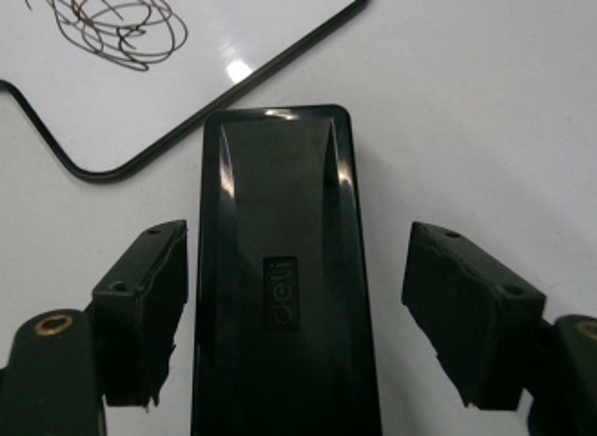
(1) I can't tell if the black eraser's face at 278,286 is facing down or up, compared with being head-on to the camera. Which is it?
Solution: Up.
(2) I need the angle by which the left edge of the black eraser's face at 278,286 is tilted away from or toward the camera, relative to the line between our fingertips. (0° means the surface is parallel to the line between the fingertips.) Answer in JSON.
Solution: {"direction": "away", "degrees": 4}
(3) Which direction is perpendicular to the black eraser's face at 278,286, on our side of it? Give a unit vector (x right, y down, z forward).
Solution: x=0.03, y=-0.31, z=-0.95
